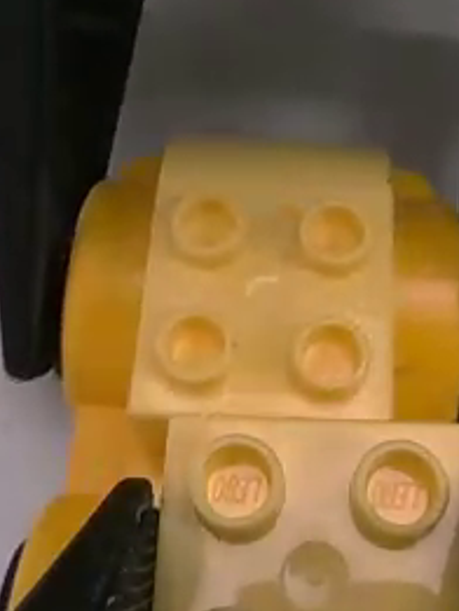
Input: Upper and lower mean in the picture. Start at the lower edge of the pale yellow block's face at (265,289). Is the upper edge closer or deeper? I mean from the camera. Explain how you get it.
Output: Normal (right, down, forward): [-0.05, -0.33, -0.94]
Result: deeper
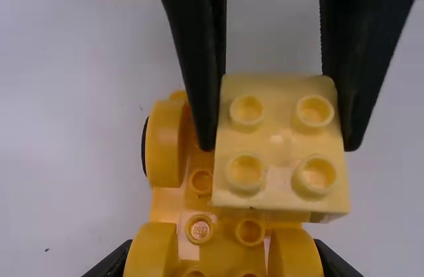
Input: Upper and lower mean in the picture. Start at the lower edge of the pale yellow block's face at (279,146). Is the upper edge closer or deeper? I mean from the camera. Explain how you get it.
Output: Normal (right, down, forward): [-0.05, -0.38, -0.92]
Result: deeper
